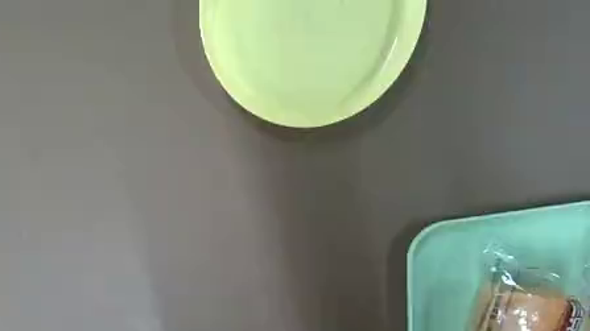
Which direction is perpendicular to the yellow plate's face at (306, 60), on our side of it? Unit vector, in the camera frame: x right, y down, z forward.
x=0.18, y=-0.04, z=-0.98
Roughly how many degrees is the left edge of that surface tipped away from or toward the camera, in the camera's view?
toward the camera by 11 deg
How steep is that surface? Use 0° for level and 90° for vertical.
2 deg
